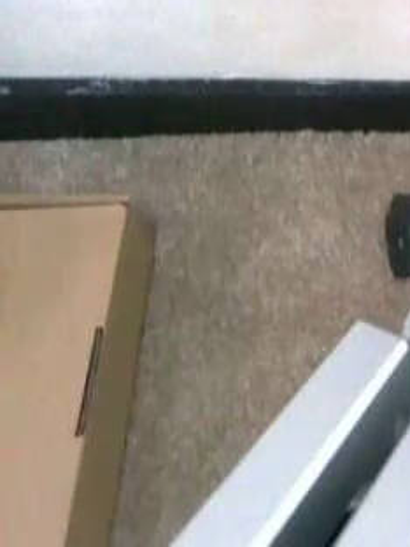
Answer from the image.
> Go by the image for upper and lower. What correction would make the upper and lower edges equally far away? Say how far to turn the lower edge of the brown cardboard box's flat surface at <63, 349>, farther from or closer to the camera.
Turn it 23 degrees farther from the camera.
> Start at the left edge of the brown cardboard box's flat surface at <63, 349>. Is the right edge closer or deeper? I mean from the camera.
Closer.
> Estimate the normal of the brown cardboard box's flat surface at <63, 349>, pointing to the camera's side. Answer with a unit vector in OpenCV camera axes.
[-0.13, -0.44, -0.89]
